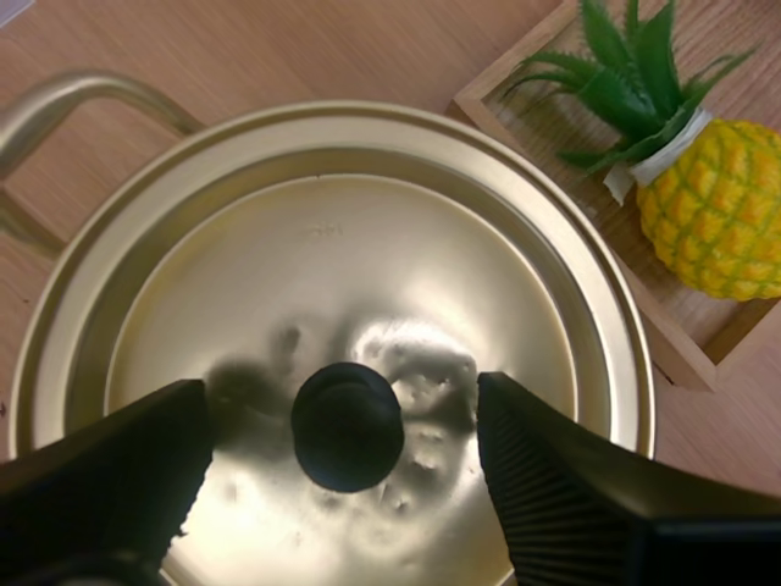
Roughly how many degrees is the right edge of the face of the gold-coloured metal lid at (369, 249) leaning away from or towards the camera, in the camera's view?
Away from the camera by 1 deg.
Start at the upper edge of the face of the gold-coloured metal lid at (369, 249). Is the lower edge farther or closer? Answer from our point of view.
Closer.
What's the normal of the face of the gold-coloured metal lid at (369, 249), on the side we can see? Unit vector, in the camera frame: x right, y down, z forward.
x=0.06, y=-0.11, z=-0.99
